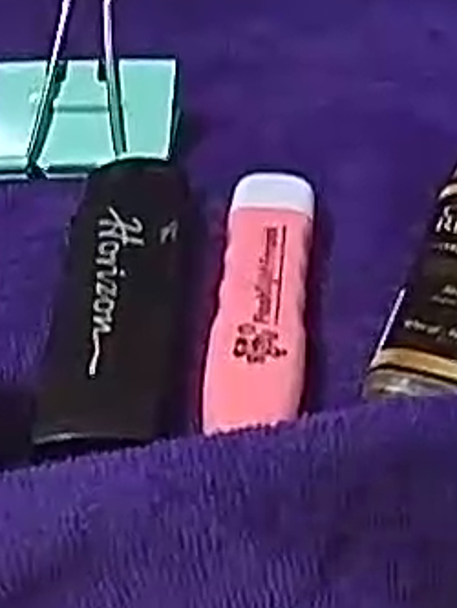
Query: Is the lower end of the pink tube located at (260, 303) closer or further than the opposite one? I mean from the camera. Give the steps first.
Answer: Ends: lower (245, 436); upper (277, 171)
Axis, upper to lower (right, down, forward): (-0.09, 0.64, -0.76)
Result: Closer.
